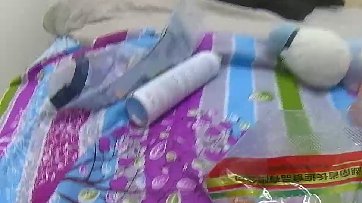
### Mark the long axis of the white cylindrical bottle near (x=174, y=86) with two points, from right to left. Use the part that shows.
(x=219, y=56) and (x=130, y=118)

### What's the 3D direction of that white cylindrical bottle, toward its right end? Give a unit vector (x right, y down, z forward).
(0.62, -0.46, 0.63)

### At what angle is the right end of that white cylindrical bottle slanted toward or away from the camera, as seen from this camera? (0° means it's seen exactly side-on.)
Away by 41°.

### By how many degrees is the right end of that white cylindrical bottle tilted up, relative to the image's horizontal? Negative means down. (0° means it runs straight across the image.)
35

